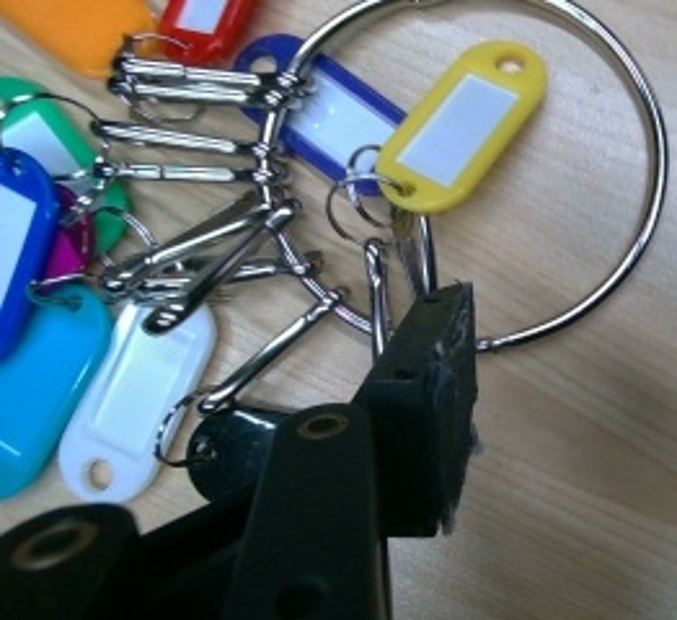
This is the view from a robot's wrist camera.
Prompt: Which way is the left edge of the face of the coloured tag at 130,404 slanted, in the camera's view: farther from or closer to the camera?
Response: farther from the camera

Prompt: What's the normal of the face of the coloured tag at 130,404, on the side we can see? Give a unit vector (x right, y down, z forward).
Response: [-0.32, -0.07, -0.94]

